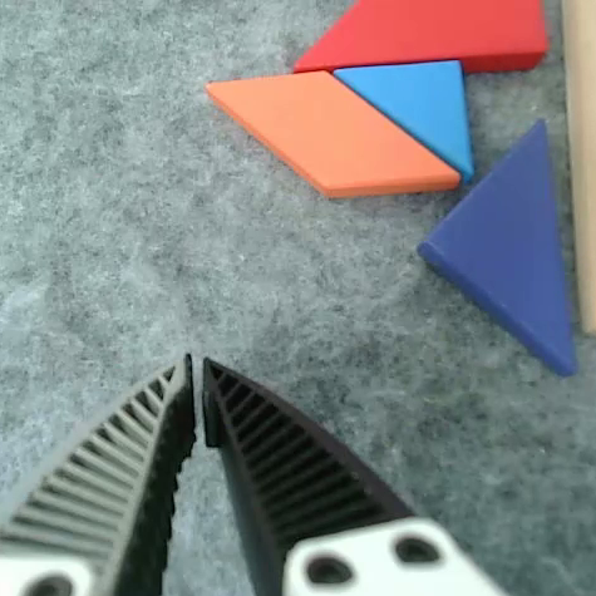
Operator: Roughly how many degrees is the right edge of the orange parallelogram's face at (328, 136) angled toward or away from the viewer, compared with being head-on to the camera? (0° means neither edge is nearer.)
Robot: Toward by 2 deg
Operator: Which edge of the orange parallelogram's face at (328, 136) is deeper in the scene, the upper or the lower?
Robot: Upper
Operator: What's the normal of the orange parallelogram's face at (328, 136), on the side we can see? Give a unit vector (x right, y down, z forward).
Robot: x=-0.07, y=-0.16, z=-0.98
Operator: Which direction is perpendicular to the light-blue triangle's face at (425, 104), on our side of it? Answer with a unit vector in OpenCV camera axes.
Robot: x=-0.02, y=-0.20, z=-0.98
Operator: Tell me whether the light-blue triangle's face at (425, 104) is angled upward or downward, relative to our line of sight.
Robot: Up
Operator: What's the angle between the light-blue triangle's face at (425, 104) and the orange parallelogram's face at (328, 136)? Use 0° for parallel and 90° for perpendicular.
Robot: 4 deg
